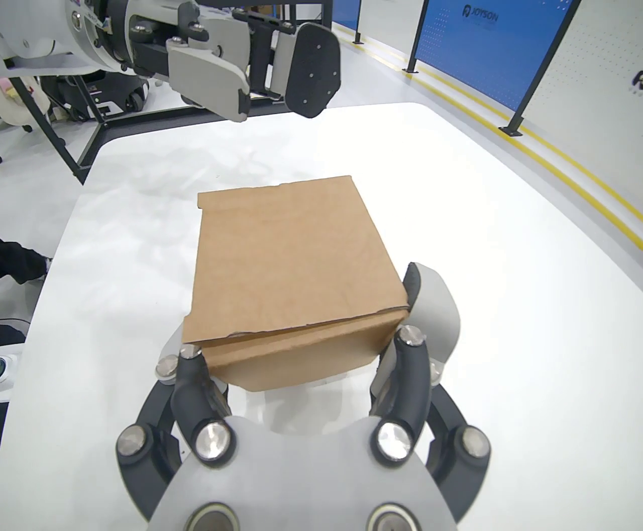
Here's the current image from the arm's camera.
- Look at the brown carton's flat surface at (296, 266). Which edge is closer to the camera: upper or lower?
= Lower
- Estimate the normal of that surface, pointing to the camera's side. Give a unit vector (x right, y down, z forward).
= x=0.03, y=-0.58, z=-0.81
